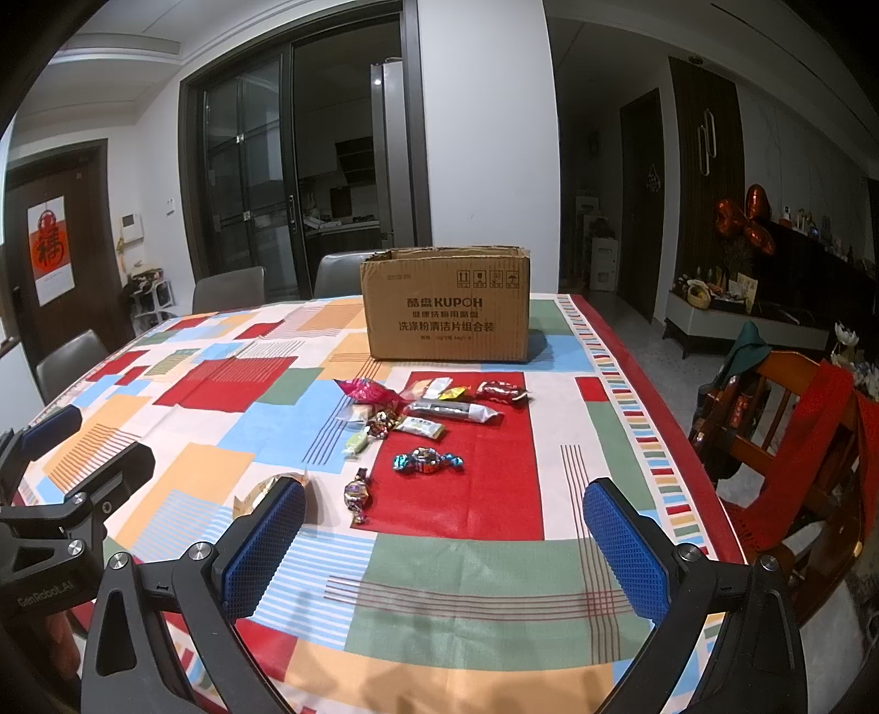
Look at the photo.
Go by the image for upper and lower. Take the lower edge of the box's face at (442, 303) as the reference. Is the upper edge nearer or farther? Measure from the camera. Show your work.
Normal (right, down, forward): x=-0.17, y=0.43, z=-0.89
Result: nearer
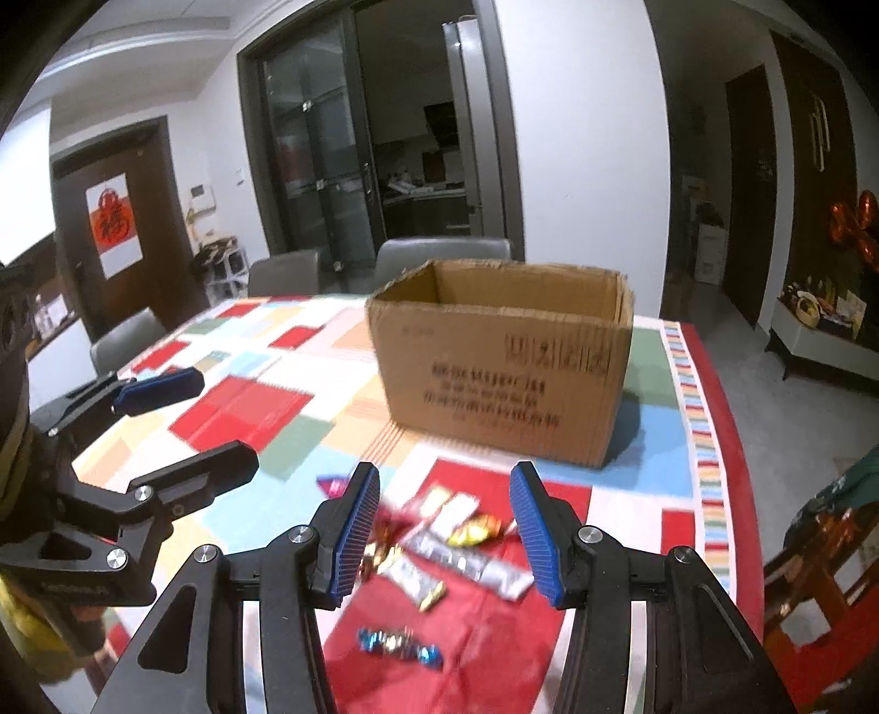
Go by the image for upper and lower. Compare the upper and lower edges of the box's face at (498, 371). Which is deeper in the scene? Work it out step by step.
Normal (right, down, forward): x=-0.44, y=0.51, z=-0.74
Result: the lower edge
